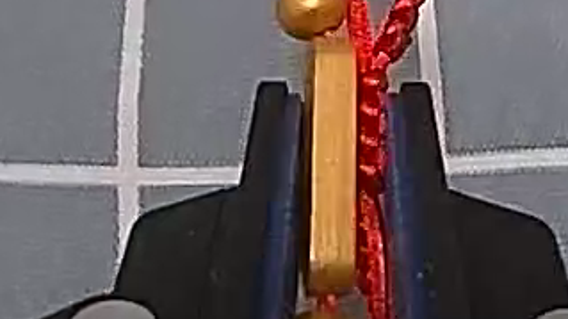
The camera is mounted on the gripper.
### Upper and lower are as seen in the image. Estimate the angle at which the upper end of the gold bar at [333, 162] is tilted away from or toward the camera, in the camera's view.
away by 34 degrees

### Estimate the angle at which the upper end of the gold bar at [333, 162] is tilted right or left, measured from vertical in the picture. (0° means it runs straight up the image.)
right by 2 degrees

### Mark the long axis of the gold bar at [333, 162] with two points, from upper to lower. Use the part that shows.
[337, 29] and [330, 295]

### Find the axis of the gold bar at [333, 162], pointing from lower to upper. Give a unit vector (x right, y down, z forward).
(0.05, -0.83, 0.55)

